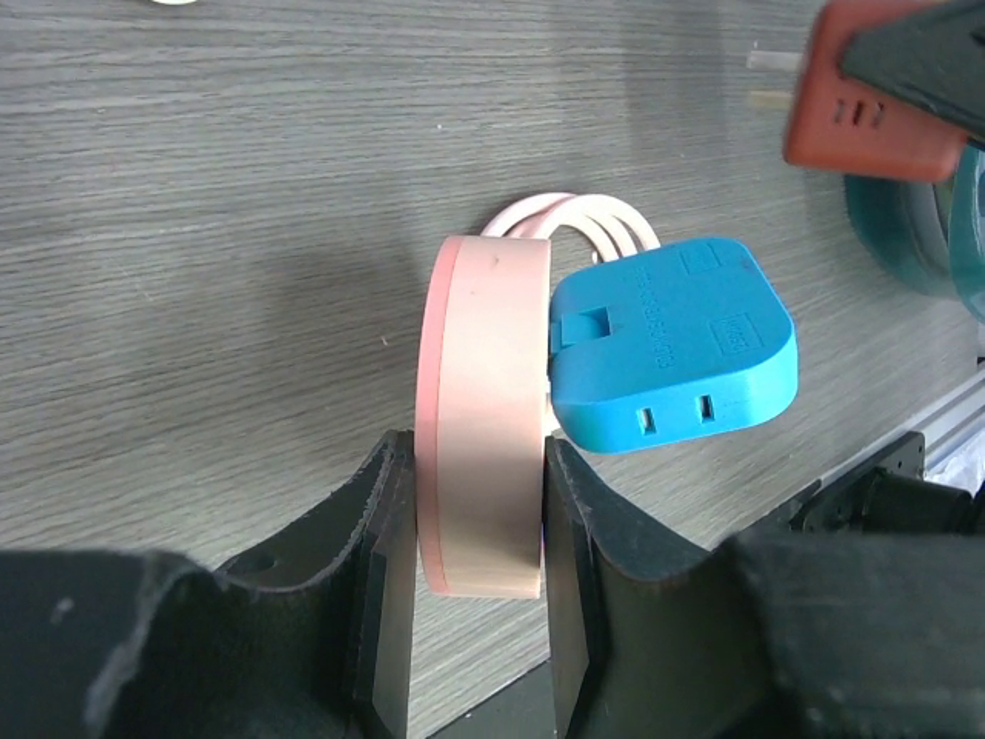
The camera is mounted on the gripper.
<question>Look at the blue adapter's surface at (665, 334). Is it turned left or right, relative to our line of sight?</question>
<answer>left</answer>
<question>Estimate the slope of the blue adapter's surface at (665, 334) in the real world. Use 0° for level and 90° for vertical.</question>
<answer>77°</answer>
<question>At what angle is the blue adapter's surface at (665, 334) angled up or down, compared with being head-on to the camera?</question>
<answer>up by 51°</answer>
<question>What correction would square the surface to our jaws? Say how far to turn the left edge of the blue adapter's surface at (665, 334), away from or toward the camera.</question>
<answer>turn it toward the camera by 18°</answer>
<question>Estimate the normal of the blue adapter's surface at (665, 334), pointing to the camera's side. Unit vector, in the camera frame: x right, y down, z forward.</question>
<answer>x=-0.31, y=-0.74, z=-0.60</answer>
